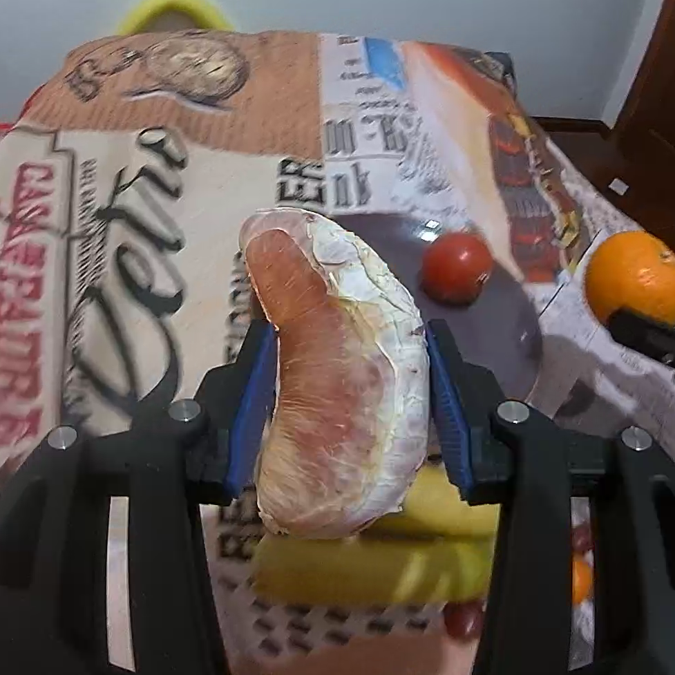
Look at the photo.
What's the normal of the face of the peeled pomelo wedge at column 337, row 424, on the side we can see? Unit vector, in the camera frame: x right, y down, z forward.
(-0.49, -0.15, -0.86)
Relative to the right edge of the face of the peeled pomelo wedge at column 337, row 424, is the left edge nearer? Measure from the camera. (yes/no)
no
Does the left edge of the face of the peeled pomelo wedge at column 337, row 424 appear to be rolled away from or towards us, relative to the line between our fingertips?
away from us
